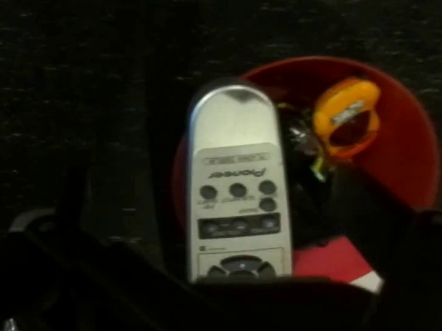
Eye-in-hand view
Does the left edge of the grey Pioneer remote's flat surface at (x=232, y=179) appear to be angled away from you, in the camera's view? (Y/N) N
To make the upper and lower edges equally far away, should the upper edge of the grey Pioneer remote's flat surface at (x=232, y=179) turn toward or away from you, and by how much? Turn it 23° away from me.
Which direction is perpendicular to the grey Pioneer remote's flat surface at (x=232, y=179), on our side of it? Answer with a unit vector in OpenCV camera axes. x=0.12, y=0.37, z=-0.92
